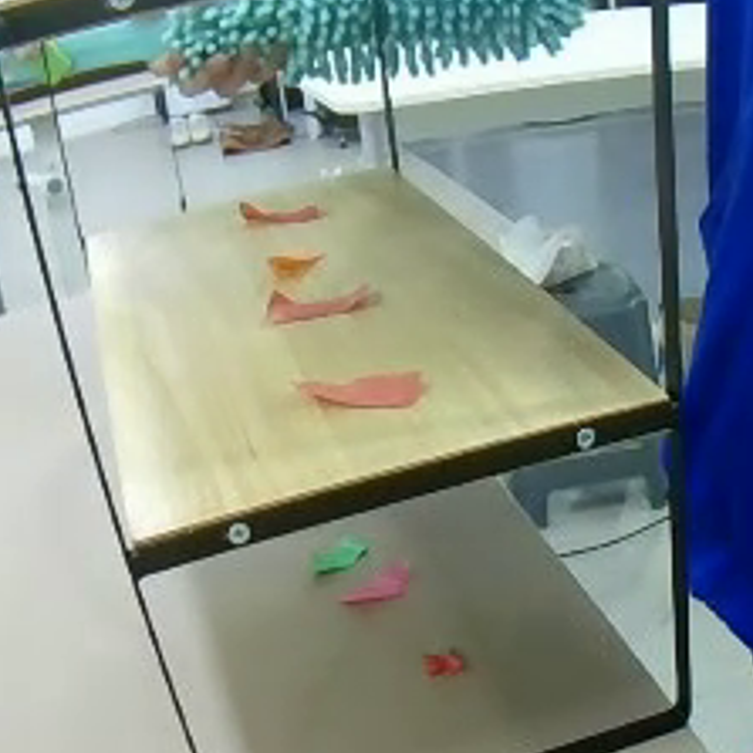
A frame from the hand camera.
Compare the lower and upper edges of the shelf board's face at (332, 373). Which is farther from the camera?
upper
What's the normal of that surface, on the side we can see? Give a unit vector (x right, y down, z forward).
(-0.15, -0.90, -0.41)
